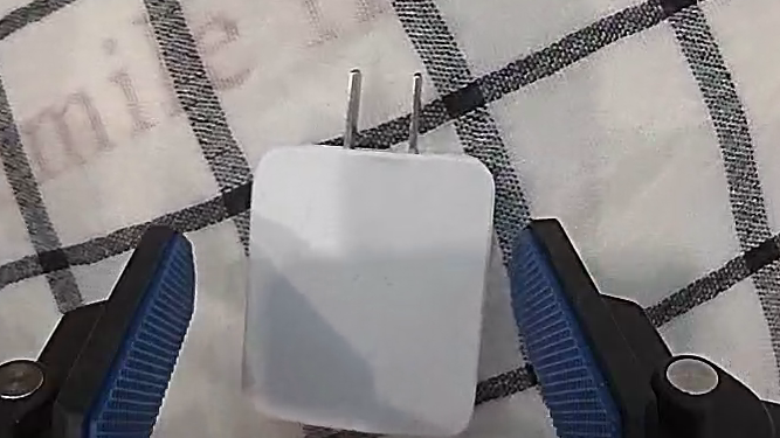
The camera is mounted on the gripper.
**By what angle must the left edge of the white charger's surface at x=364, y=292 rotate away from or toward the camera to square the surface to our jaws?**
Turn it toward the camera by 10°

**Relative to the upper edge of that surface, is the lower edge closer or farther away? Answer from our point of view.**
Farther away

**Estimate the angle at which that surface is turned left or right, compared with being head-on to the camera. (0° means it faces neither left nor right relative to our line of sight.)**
Left by 8°

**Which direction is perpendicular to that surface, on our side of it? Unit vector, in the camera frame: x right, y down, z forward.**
x=-0.11, y=0.11, z=-0.99

